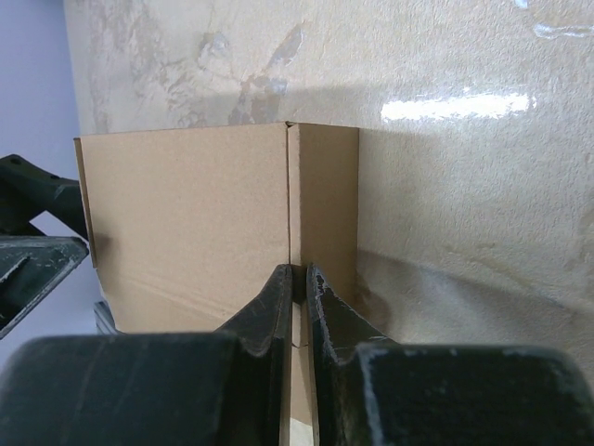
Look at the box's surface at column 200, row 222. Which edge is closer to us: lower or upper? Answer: the upper edge
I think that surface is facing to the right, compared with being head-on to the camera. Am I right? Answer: no
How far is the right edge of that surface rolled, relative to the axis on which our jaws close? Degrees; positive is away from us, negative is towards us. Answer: -36
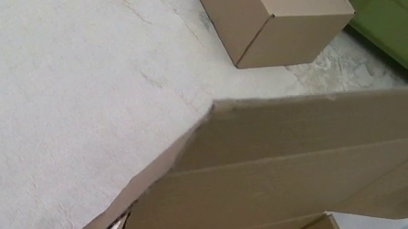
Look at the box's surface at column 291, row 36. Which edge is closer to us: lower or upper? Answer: the upper edge
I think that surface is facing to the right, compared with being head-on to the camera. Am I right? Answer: yes
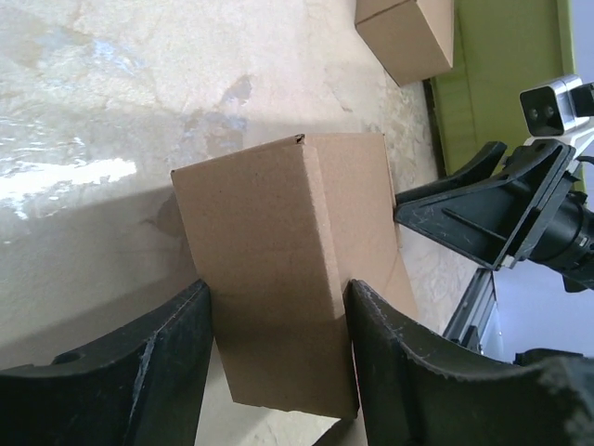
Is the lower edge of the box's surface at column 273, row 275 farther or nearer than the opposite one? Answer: farther
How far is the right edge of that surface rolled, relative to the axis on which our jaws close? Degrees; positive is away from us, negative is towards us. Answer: -21
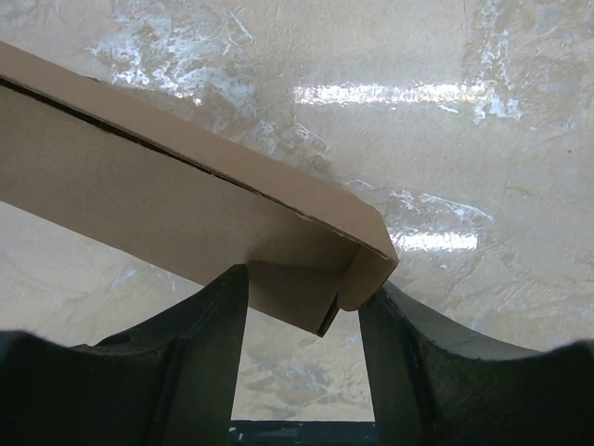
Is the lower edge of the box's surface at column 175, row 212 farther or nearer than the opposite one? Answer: farther
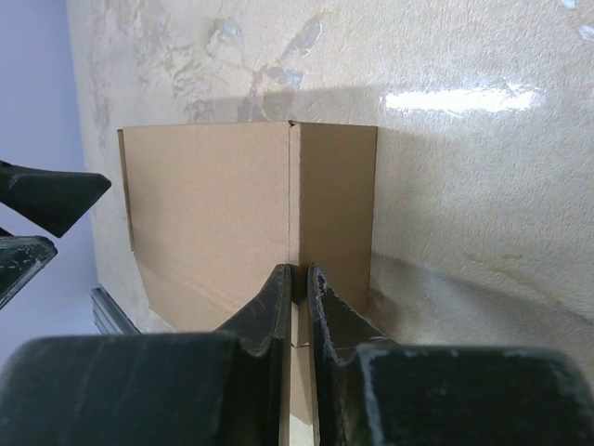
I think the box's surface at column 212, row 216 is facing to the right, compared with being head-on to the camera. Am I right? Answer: no
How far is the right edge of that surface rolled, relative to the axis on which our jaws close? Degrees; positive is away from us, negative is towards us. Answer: -46
